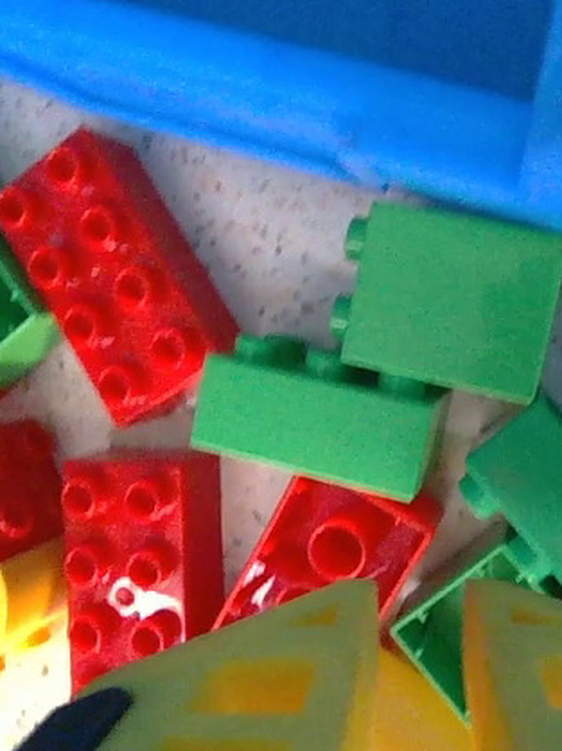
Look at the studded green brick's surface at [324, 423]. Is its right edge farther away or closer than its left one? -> Closer.
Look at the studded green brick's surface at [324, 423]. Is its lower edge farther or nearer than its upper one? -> Farther.
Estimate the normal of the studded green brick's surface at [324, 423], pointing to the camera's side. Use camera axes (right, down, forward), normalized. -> x=-0.37, y=0.09, z=-0.92
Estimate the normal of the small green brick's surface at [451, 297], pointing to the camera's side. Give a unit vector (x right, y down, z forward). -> x=-0.37, y=0.07, z=-0.93
